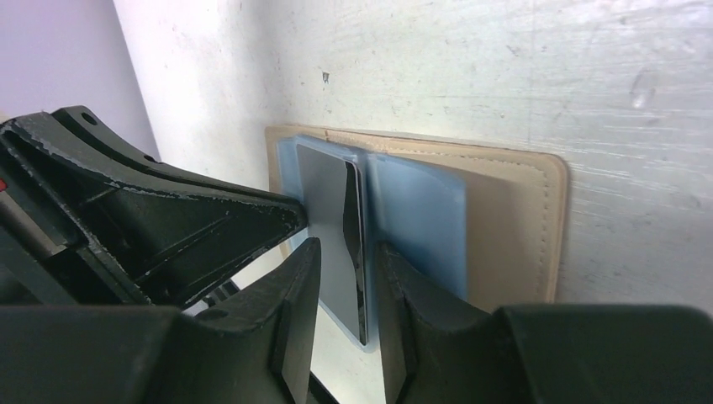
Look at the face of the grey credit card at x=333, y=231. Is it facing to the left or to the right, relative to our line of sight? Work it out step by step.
Normal (right, down, forward): x=-0.82, y=0.25, z=-0.51
Result: to the left
